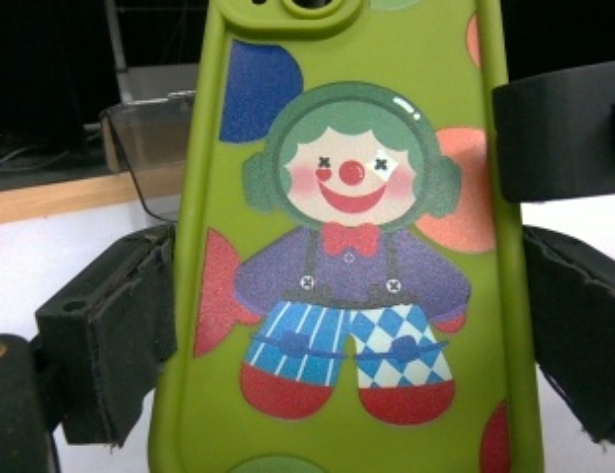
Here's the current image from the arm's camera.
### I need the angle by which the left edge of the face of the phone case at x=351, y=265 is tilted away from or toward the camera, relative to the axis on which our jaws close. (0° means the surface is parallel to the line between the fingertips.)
7 degrees away from the camera.

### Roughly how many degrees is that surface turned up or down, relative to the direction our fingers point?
28 degrees up.

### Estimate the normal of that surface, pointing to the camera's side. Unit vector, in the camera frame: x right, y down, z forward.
x=-0.11, y=-0.18, z=-0.98

